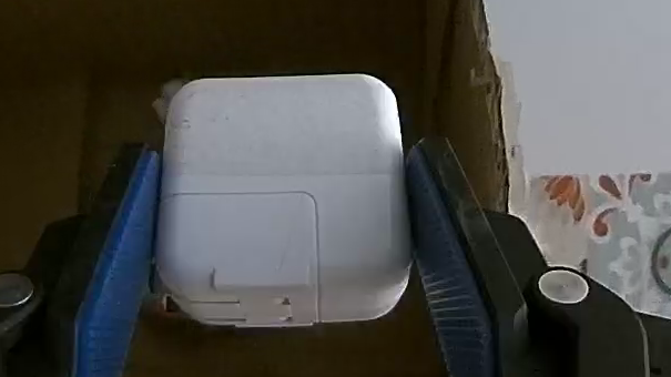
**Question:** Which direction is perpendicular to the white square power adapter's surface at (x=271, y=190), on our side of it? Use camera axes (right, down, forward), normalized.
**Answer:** x=0.10, y=-0.45, z=-0.89

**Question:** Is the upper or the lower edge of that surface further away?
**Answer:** Upper.

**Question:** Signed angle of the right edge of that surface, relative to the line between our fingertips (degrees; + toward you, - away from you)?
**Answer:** -2

